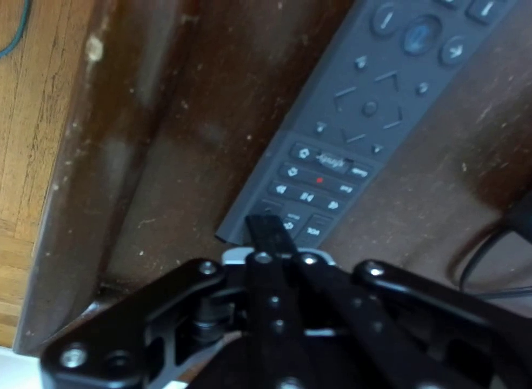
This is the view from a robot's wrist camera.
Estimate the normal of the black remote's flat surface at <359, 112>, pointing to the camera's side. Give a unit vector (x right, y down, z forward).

[0.15, 0.59, -0.79]

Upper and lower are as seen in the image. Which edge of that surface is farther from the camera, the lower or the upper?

the lower edge

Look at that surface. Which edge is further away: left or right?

the right edge

